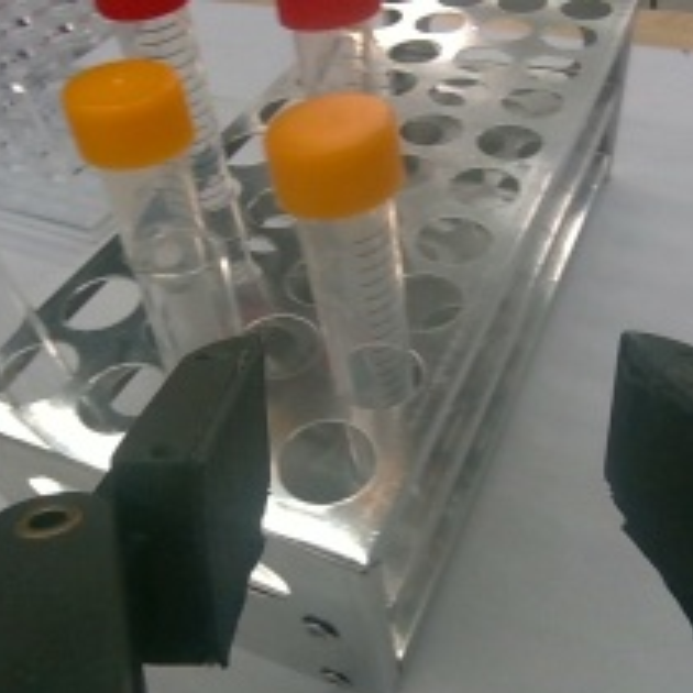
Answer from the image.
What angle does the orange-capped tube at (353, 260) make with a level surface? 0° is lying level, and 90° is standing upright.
88 deg
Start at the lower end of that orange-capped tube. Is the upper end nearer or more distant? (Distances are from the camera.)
nearer
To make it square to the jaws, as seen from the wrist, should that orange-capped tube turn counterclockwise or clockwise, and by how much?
turn it clockwise by 8 deg
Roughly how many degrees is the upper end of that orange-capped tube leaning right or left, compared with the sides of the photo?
left by 10 deg
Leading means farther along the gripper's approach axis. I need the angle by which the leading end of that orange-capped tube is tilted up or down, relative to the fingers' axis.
down by 58 deg
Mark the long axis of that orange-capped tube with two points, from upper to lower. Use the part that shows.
(323, 96) and (381, 412)
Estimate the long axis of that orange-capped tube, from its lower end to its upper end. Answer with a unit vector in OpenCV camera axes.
(-0.15, -0.69, -0.71)
